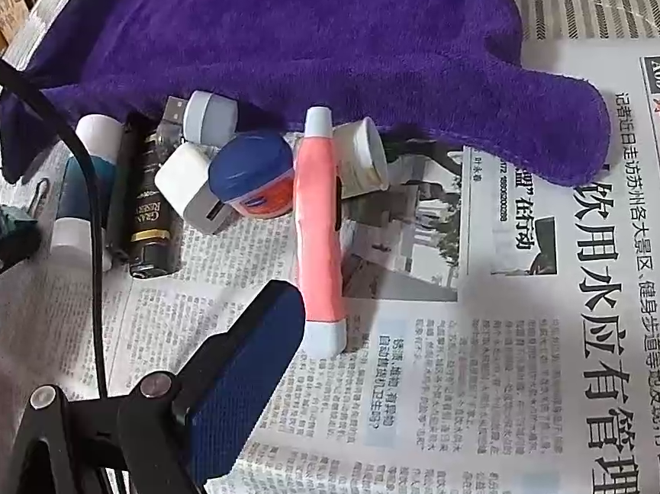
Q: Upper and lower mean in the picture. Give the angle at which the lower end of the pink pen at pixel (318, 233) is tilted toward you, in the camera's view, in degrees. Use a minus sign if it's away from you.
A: -2
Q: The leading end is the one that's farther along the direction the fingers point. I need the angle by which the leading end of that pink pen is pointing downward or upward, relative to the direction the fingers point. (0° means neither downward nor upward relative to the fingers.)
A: 67 degrees upward.
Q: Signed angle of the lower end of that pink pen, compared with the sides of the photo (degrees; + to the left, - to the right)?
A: -3
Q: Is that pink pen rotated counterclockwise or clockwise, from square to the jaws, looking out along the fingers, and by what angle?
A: 3 degrees counterclockwise.
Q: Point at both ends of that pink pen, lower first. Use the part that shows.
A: (329, 358) and (317, 107)
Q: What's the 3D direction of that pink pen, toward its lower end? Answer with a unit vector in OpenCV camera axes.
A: x=0.04, y=1.00, z=0.06
